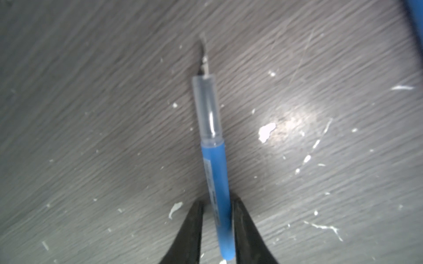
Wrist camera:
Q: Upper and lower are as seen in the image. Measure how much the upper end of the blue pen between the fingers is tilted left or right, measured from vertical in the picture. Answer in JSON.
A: {"direction": "left", "degrees": 8}
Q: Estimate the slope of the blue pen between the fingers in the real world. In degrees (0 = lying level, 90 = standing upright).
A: 6 deg.
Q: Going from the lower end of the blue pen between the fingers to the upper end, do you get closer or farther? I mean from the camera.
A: Closer.
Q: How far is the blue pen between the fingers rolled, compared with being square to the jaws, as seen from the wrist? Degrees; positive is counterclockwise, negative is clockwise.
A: 7
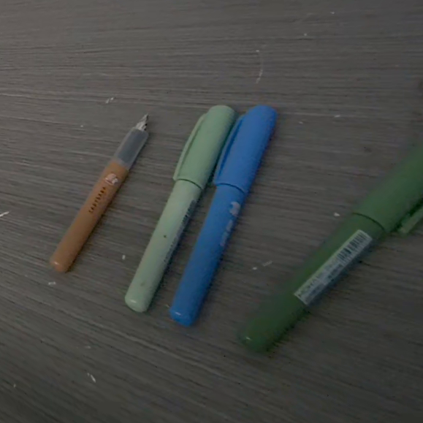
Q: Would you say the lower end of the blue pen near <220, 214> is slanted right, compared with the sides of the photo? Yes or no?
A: No.
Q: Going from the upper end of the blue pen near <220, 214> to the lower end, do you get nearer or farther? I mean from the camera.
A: Nearer.
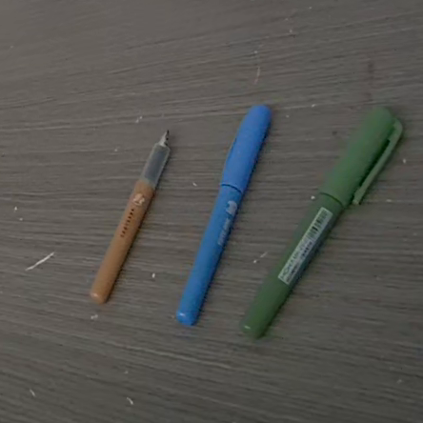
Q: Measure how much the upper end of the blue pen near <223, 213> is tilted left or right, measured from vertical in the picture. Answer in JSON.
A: {"direction": "right", "degrees": 19}
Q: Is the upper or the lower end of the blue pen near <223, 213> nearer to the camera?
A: The lower end.
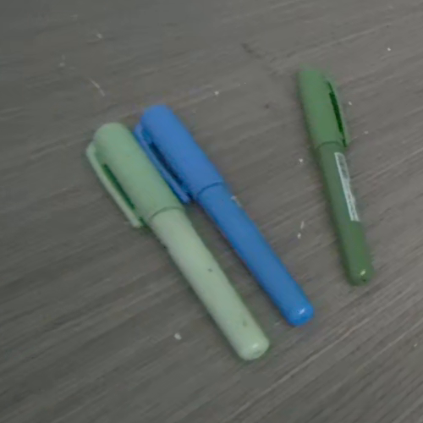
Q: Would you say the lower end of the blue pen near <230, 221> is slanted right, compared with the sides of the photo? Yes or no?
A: Yes.
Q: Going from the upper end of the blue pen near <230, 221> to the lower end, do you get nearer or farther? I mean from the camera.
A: Nearer.
